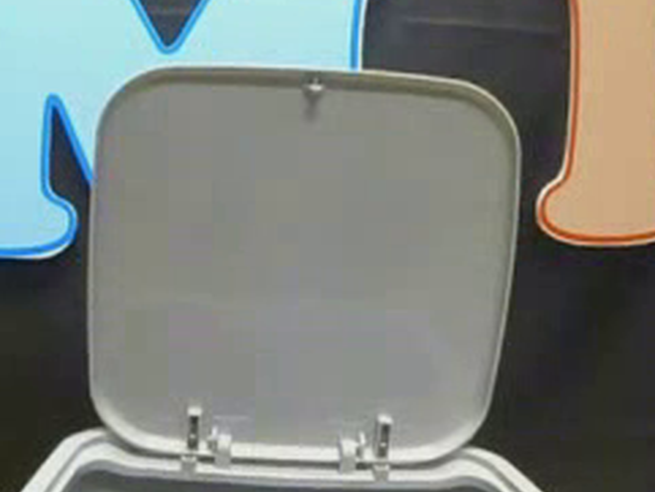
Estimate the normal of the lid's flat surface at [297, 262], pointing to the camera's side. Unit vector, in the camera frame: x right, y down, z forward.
x=0.10, y=0.22, z=-0.97
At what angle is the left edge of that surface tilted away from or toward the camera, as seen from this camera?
4 degrees toward
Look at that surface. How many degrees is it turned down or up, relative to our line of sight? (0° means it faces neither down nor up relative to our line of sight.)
14 degrees down
